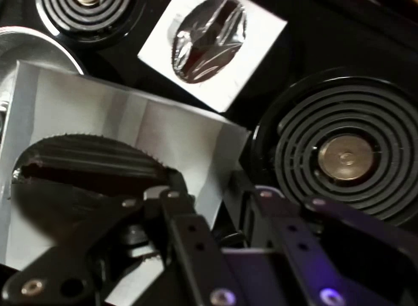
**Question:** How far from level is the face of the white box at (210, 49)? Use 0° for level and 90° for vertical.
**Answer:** 5°

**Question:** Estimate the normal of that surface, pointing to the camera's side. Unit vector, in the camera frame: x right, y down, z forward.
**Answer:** x=-0.05, y=0.19, z=-0.98

